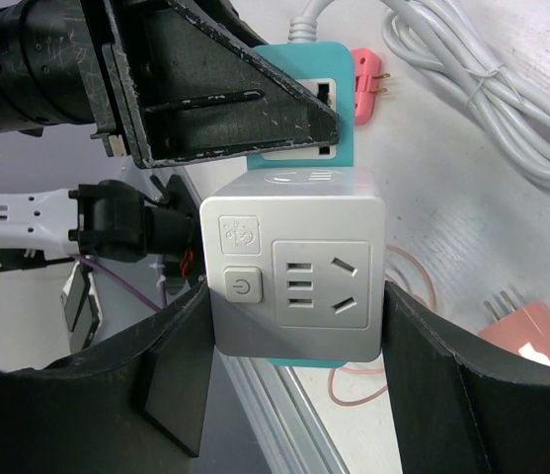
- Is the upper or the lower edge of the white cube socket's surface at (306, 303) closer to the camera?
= The upper edge.
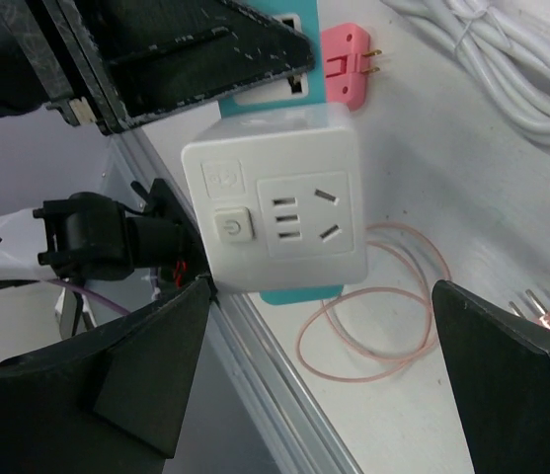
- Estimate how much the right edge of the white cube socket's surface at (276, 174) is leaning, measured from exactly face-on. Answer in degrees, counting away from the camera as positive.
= -8
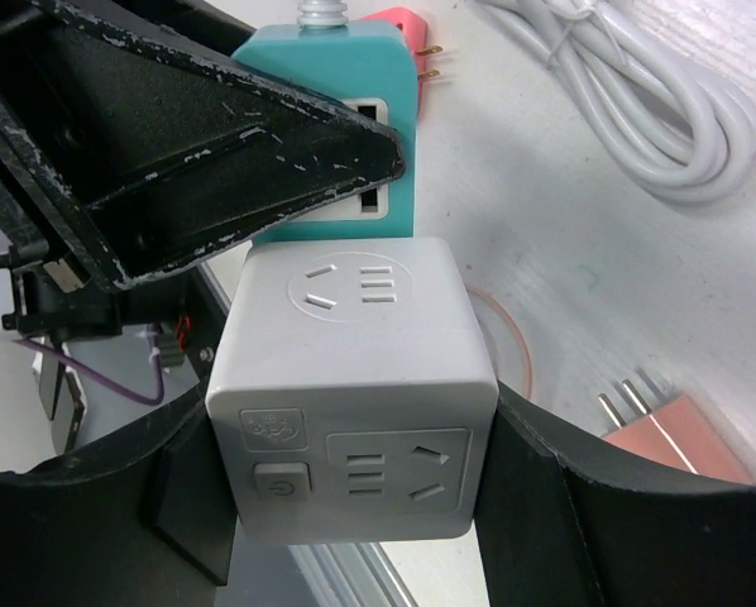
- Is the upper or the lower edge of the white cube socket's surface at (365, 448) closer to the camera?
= The upper edge.
